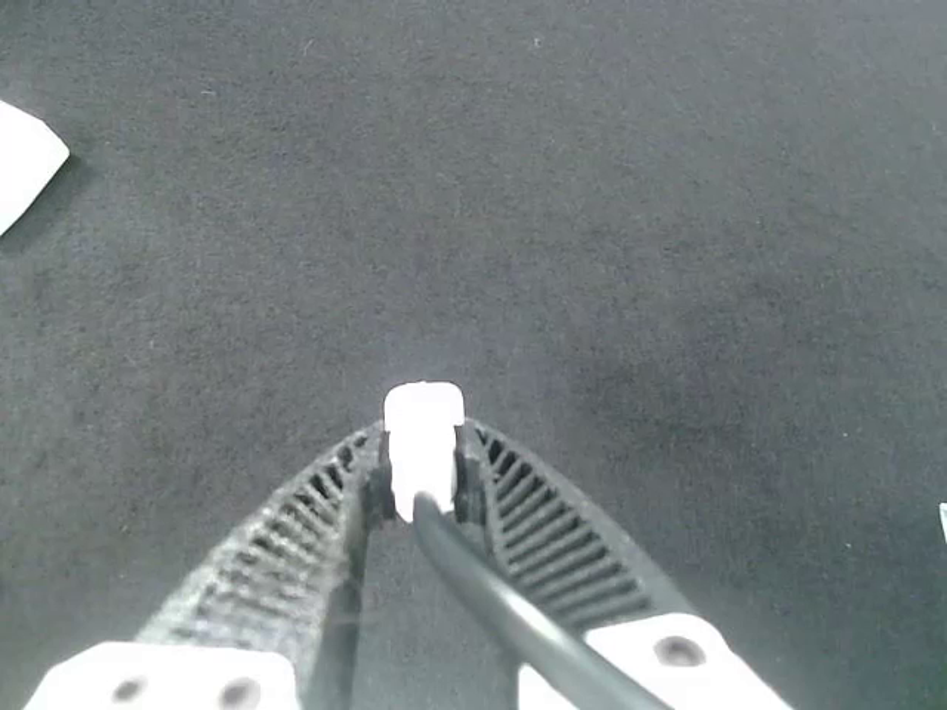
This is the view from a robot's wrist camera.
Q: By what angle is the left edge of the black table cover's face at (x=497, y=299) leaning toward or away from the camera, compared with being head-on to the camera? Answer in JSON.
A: {"direction": "toward", "degrees": 5}
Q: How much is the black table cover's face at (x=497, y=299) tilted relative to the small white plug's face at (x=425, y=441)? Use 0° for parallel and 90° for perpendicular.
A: 20 degrees
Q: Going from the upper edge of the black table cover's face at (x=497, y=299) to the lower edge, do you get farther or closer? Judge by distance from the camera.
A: closer
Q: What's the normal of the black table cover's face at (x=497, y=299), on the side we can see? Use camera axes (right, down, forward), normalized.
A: x=0.04, y=-0.33, z=-0.94
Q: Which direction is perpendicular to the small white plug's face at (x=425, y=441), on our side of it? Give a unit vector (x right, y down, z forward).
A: x=0.07, y=-0.63, z=-0.77
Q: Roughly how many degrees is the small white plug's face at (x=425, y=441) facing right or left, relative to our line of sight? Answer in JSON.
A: {"direction": "right", "degrees": 1}
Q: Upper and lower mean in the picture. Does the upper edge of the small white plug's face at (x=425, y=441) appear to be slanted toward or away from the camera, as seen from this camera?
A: away
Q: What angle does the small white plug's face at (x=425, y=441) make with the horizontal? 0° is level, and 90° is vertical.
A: 20 degrees
